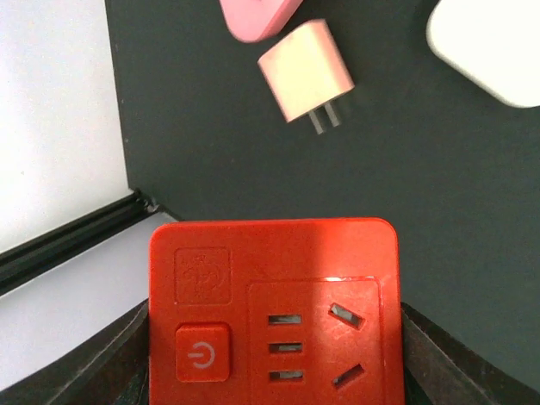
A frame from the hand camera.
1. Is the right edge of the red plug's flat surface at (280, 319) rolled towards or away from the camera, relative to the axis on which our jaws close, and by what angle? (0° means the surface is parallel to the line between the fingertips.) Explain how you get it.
Normal (right, down, forward): [-0.01, -0.02, -1.00]
Line between the fingertips: [1.00, 0.00, -0.03]
Result: away by 1°
